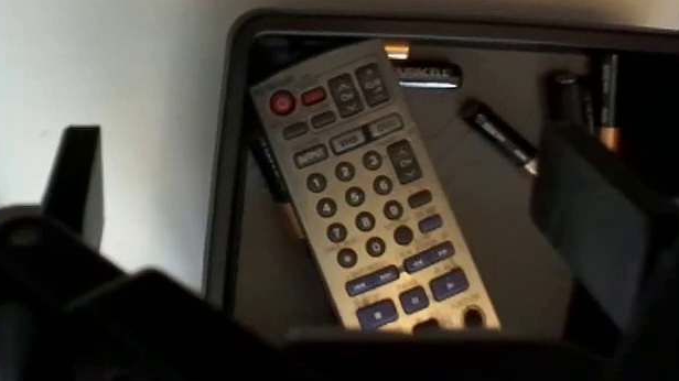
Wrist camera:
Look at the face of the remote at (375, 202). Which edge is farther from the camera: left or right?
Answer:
the right edge
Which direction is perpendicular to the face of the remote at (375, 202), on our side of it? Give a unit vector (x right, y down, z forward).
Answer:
x=0.23, y=0.03, z=-0.97
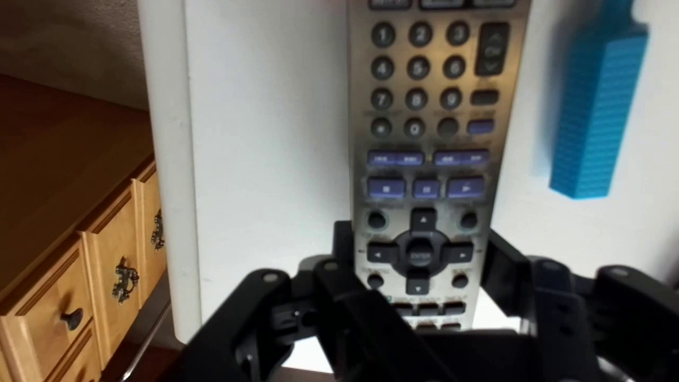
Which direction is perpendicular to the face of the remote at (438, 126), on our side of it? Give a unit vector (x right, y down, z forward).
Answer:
x=-0.03, y=0.47, z=-0.88
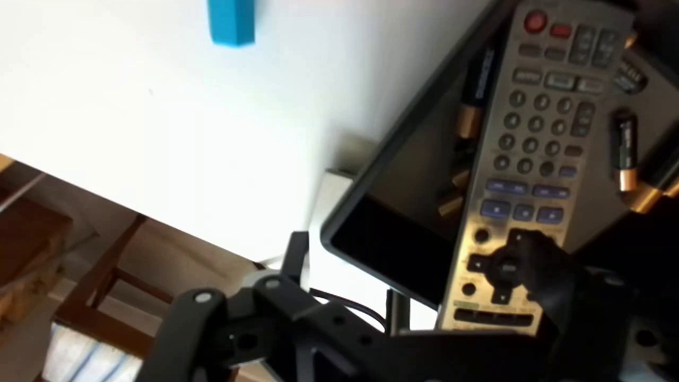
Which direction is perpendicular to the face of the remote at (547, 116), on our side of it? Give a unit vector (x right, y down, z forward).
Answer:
x=0.03, y=0.28, z=-0.96
